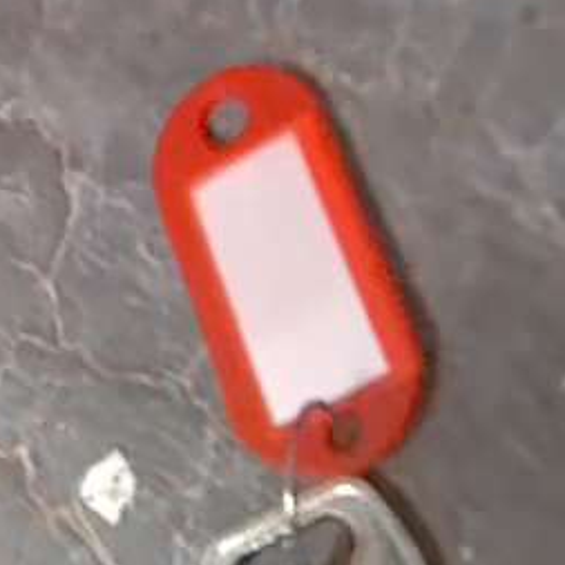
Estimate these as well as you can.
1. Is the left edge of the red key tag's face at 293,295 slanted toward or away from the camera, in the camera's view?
Away from the camera.
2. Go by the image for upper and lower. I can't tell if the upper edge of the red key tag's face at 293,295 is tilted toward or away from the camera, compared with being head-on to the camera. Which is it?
Away from the camera.
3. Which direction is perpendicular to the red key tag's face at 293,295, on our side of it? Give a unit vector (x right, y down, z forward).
[-0.35, -0.27, -0.90]
